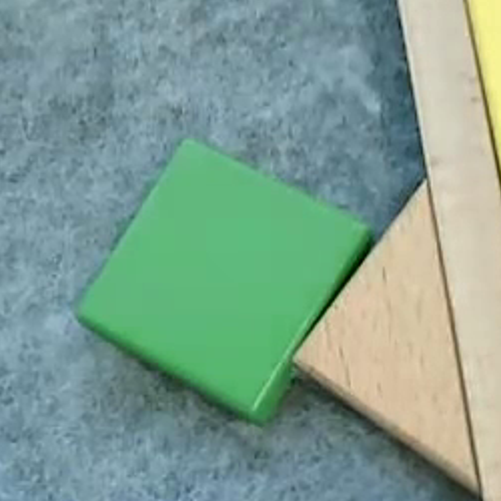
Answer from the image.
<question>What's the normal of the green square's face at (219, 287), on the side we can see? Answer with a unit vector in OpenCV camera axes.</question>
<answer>[-0.22, -0.36, -0.91]</answer>
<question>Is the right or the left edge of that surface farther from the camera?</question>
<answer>The left edge</answer>
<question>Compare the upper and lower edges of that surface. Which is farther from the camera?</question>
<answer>The upper edge</answer>
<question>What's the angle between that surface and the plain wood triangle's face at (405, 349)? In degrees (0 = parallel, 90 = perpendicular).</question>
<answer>1°</answer>
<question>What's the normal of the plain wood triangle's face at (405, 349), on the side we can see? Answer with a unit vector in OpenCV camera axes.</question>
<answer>[-0.20, -0.36, -0.91]</answer>
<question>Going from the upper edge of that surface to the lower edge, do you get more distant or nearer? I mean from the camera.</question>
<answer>Nearer</answer>
